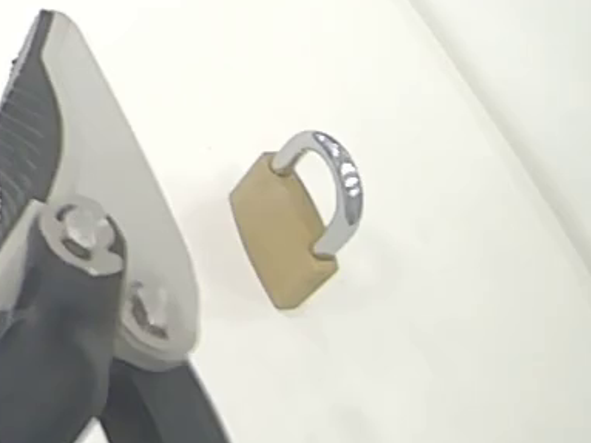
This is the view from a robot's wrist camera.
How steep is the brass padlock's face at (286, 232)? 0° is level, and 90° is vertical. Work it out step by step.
Normal (right, down, forward): x=-0.76, y=0.14, z=-0.63
Up: x=0.39, y=-0.46, z=-0.80
Result: 82 degrees

